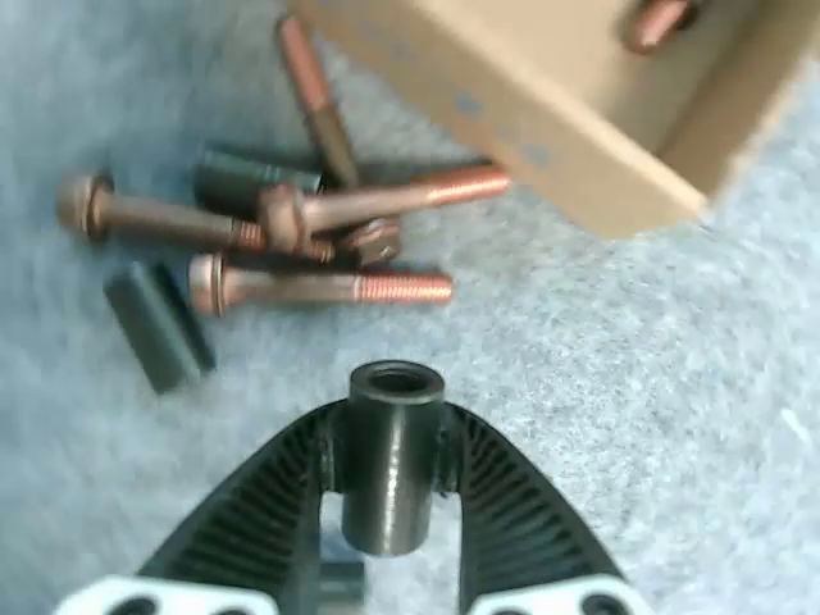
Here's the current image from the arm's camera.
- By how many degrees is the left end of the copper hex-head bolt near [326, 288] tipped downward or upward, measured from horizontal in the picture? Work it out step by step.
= Ends: left [188, 285]; right [452, 290]
Result: Upward by 1 degree.
